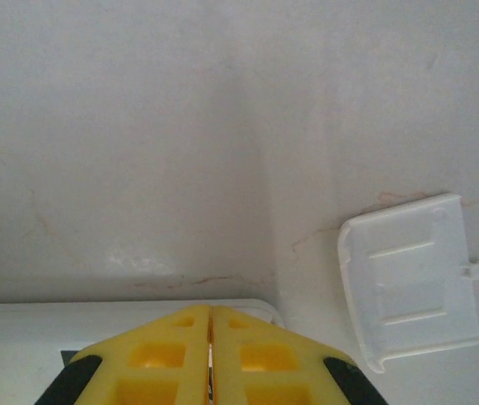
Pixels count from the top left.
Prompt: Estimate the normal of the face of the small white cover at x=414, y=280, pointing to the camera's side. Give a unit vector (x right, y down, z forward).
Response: (-0.05, 0.28, -0.96)

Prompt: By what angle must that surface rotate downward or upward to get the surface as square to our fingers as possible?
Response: turn it 10° downward

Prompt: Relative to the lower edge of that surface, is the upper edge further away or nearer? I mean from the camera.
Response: nearer

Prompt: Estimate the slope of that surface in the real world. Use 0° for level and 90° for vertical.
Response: 0°

